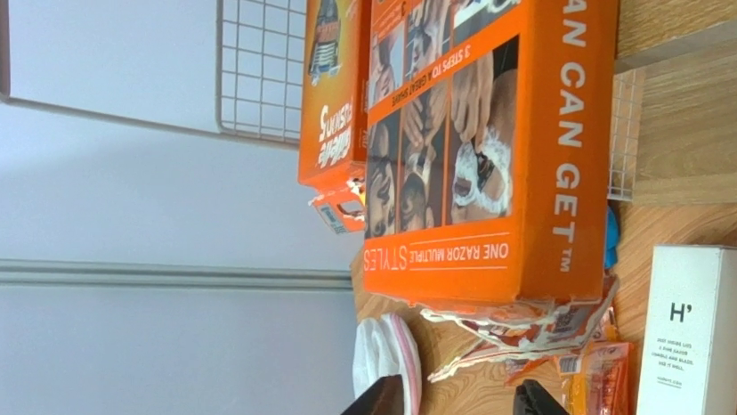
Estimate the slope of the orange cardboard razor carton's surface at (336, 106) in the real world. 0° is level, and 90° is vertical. 6 degrees
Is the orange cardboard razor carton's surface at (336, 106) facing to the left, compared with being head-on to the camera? yes
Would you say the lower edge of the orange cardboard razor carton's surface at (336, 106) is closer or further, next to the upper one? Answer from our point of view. closer
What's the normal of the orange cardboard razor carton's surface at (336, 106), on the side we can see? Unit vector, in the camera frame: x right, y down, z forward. [-0.94, -0.13, -0.33]
